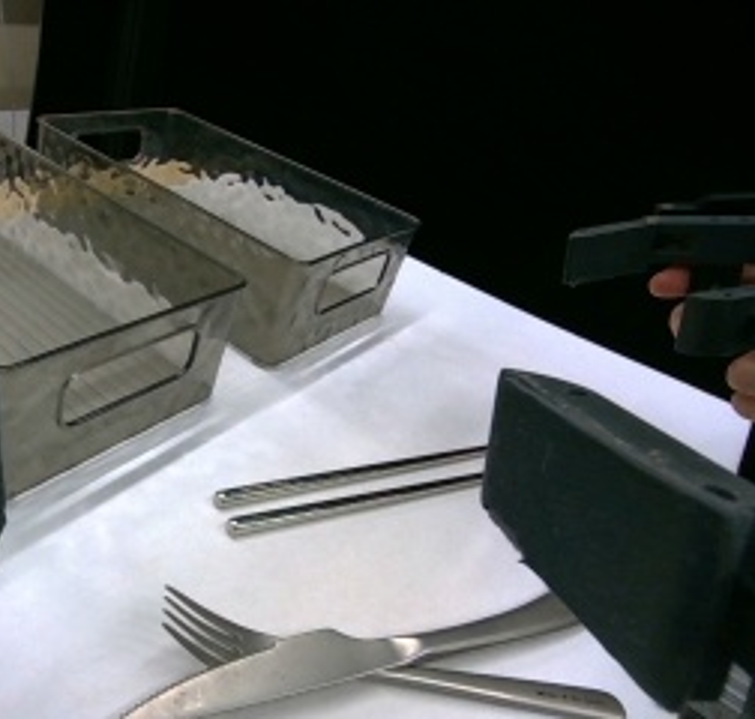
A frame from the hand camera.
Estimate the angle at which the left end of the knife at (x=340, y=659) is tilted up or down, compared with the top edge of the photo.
11° down

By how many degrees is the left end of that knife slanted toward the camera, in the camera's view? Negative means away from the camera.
36

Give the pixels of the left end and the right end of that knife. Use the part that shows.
(x=122, y=700) and (x=573, y=614)

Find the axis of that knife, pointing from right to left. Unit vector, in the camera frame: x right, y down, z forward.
x=-0.78, y=-0.02, z=-0.62

